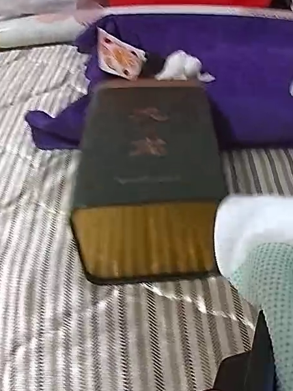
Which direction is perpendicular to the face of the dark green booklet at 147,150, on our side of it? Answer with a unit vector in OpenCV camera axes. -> x=-0.05, y=-0.71, z=-0.70
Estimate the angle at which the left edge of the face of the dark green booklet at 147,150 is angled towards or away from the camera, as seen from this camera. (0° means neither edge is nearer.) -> 3° away
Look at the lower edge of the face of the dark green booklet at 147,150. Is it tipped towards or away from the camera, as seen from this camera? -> towards
